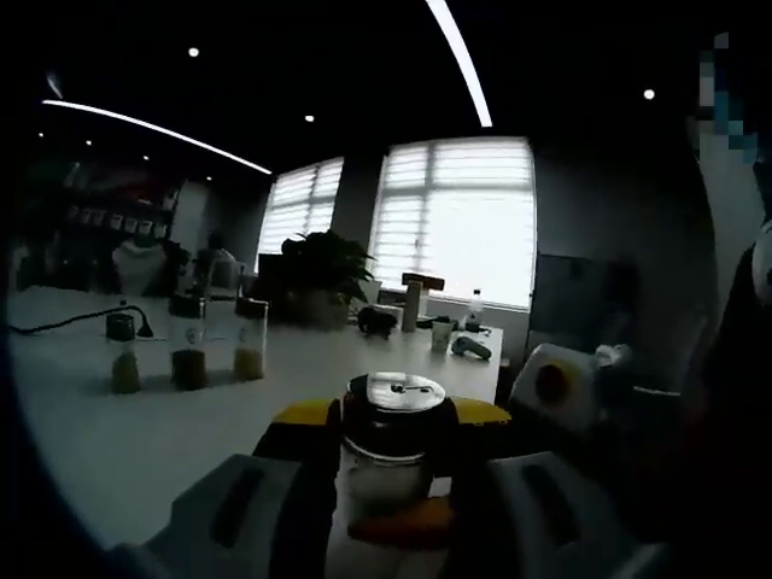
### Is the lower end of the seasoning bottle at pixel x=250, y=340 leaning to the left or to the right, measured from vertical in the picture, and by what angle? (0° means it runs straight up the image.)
Left by 7 deg.

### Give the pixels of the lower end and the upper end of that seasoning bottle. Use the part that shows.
x=247, y=381 and x=256, y=300

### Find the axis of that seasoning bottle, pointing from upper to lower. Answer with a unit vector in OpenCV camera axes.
(-0.20, 0.98, -0.05)

